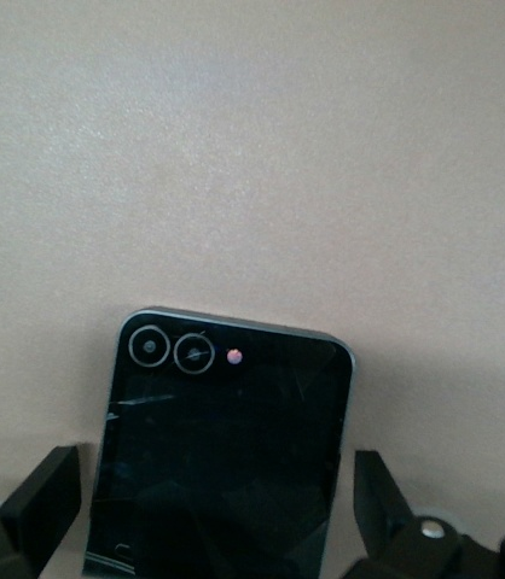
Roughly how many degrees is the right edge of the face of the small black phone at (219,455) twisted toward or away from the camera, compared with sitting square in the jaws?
1 deg away

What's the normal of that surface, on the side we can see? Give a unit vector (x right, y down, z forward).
x=0.03, y=0.02, z=-1.00

